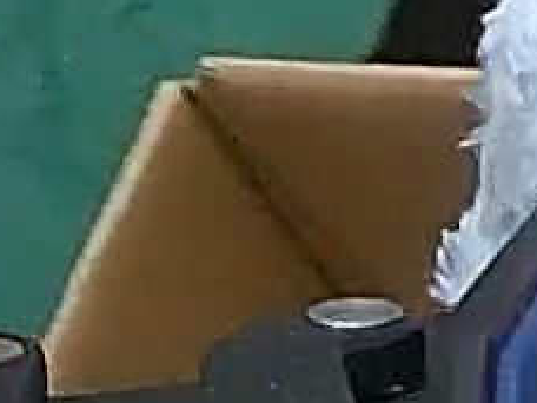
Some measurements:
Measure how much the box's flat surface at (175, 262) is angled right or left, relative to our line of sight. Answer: 51 deg right
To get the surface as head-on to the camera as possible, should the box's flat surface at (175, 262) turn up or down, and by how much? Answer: turn it 2 deg up
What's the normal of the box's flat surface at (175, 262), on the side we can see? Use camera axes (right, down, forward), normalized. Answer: [0.81, 0.01, -0.59]
